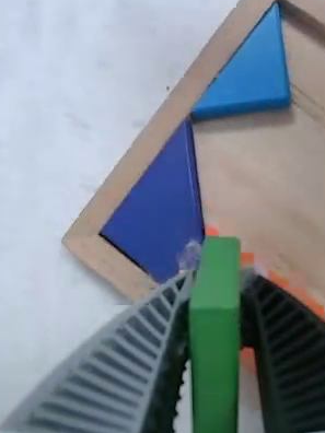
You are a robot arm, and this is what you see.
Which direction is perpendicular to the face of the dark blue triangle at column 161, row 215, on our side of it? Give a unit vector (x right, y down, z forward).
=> (-0.22, -0.09, -0.97)
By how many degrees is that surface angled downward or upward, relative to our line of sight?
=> Up by 5°
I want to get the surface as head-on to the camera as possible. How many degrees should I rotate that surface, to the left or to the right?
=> Turn it right by 13°
